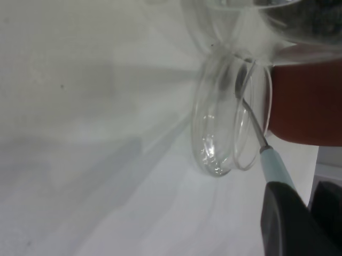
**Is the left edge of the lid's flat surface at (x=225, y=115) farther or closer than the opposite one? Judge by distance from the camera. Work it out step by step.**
Normal (right, down, forward): x=0.84, y=0.18, z=-0.51
Result: closer

